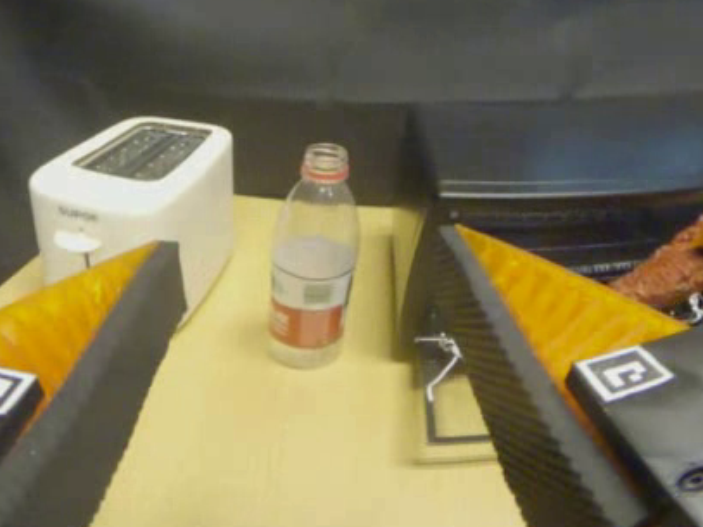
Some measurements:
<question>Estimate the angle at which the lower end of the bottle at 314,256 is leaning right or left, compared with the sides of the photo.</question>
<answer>left by 5°</answer>
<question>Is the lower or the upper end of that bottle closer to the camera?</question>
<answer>the upper end</answer>
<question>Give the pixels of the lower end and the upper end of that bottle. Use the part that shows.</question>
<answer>302,367 and 323,143</answer>
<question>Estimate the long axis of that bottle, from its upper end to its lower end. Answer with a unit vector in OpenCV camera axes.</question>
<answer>[-0.08, 0.87, 0.49]</answer>
